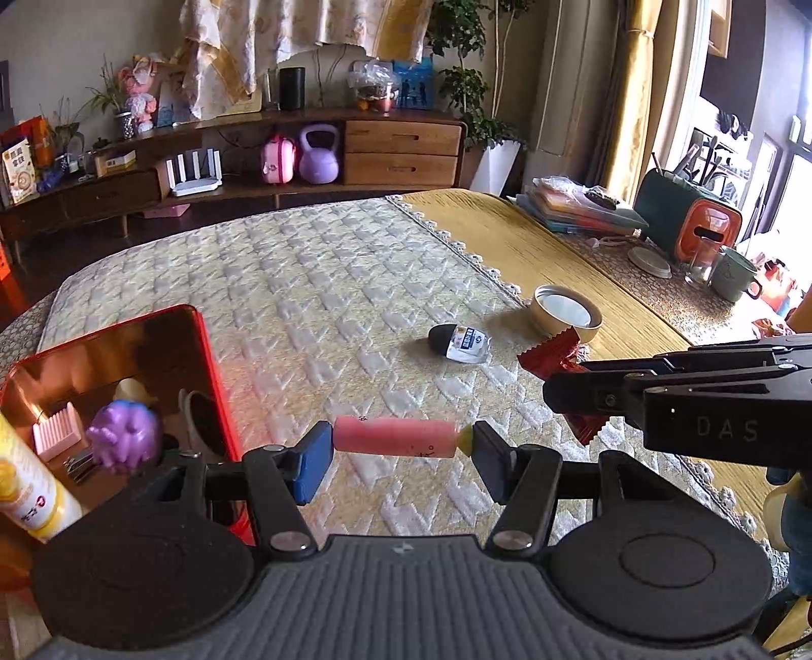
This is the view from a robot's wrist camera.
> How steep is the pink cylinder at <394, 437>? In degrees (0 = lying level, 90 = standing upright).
6°
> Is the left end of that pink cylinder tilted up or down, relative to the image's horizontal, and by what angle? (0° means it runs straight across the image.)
up by 3°
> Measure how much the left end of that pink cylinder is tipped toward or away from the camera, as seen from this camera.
away from the camera by 4°
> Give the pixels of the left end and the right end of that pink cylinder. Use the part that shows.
<332, 433> and <456, 439>
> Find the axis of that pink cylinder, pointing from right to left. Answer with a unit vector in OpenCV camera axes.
[-1.00, -0.03, 0.05]
